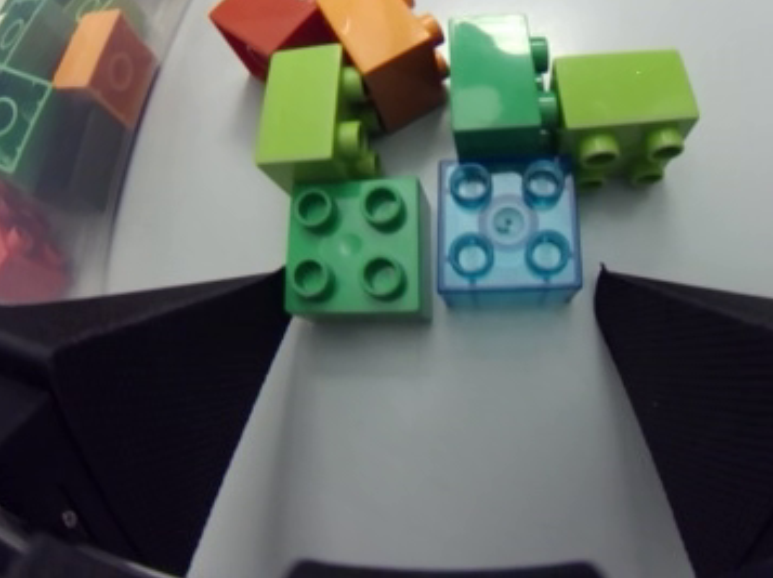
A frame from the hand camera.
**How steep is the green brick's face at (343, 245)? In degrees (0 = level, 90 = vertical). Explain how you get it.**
Normal (right, down, forward): (-0.21, -0.15, -0.97)
Up: (-0.22, -0.16, -0.96)
Result: 1 deg

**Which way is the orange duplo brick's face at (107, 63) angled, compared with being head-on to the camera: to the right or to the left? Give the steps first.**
Normal (right, down, forward): (0.99, 0.07, -0.14)
Result: right

